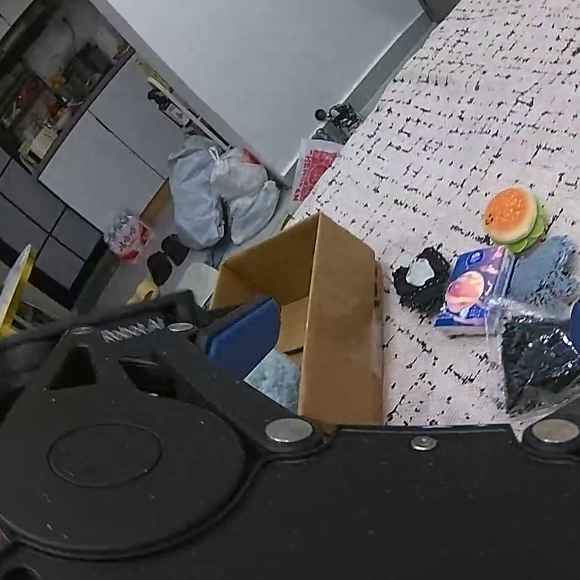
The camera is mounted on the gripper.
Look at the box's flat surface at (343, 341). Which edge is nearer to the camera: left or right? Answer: Left.
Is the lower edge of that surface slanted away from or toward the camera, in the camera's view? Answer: Toward.
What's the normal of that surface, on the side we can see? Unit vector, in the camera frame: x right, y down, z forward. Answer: (0.66, -0.34, -0.67)
